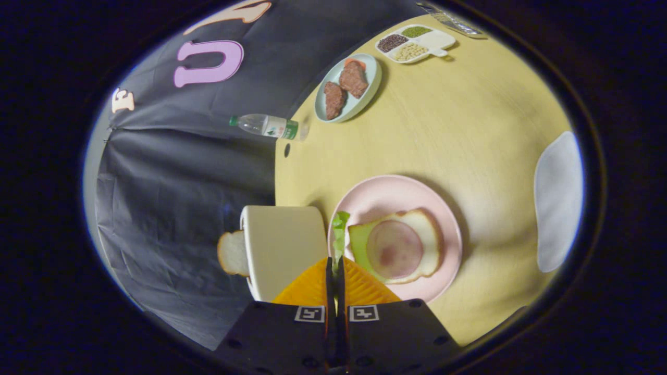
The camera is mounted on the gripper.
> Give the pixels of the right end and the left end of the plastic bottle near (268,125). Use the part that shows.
(307,134) and (230,119)
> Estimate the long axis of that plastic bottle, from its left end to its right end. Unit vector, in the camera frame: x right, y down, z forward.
(0.86, 0.13, 0.50)
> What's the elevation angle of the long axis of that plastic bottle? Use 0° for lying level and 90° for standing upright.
85 degrees
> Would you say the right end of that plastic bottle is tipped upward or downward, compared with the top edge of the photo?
Down
